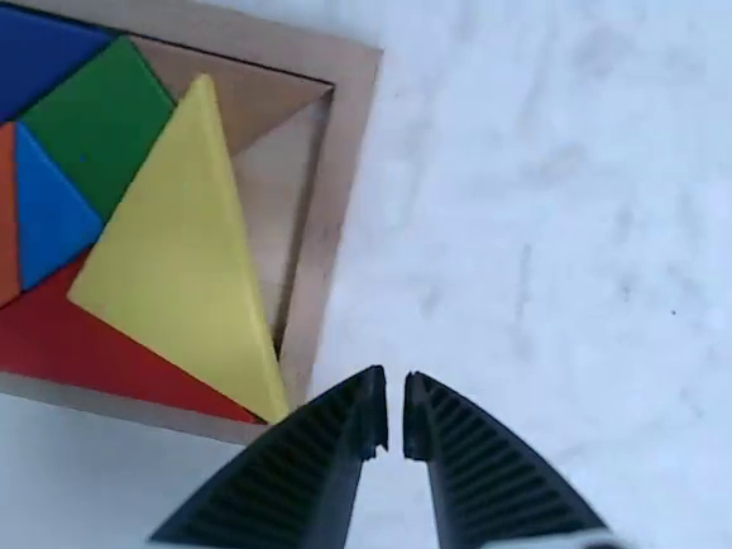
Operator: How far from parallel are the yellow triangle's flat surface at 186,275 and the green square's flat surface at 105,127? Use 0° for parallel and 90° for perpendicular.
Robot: 4 deg.
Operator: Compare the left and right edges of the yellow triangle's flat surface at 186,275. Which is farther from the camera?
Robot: Left.
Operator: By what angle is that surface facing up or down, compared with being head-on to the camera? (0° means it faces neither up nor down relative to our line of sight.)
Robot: 26 deg down.
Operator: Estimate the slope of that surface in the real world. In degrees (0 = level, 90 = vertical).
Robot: 4 deg.
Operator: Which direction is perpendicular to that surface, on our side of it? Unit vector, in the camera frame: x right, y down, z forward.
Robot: x=-0.19, y=0.39, z=-0.90
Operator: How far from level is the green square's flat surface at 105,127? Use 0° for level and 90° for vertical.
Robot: 2 deg.
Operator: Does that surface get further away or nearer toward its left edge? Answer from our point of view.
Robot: Further away.
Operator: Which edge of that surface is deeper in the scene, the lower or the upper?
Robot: Lower.
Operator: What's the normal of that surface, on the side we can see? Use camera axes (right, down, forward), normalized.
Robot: x=-0.15, y=0.35, z=-0.93
